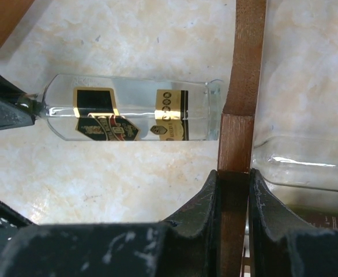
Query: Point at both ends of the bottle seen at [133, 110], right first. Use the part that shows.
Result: [221, 112] and [15, 106]
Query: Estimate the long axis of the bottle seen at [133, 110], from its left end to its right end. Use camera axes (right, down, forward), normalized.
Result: x=1.00, y=0.01, z=-0.07
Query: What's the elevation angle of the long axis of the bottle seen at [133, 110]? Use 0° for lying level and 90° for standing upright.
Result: 15°
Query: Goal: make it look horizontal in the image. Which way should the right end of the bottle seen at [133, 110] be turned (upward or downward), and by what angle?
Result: turn it 2° up
